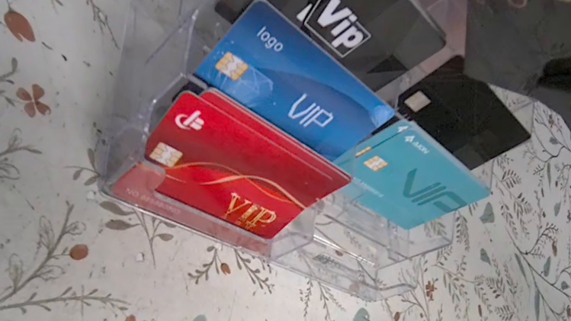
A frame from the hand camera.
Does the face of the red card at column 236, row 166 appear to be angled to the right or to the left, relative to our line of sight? To the right.
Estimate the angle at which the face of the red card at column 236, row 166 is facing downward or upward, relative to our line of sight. Downward by 45°.
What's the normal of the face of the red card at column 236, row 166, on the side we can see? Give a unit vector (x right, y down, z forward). (0.27, 0.68, -0.68)
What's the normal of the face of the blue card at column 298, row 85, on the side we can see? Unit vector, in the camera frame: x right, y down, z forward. (0.16, 0.77, -0.62)
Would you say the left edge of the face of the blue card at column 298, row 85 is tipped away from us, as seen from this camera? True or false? False.
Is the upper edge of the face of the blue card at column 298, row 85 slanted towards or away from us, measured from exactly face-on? Towards us.
